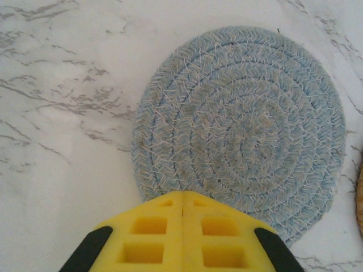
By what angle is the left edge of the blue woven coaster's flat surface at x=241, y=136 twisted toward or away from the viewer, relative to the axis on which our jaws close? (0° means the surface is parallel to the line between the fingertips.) 13 deg toward
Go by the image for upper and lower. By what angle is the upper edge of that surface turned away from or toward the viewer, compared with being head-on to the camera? 2 deg toward
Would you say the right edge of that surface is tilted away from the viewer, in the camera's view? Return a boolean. true
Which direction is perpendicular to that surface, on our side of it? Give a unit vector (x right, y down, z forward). x=0.21, y=0.02, z=-0.98
